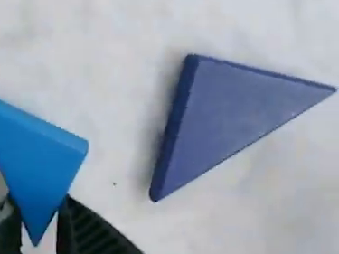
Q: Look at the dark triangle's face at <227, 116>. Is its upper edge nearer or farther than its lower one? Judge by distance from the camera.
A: nearer
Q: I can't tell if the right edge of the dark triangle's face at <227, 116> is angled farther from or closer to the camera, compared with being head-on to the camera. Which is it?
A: farther from the camera
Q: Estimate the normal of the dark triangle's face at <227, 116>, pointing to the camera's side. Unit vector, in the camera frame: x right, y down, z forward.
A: (0.34, 0.31, -0.89)
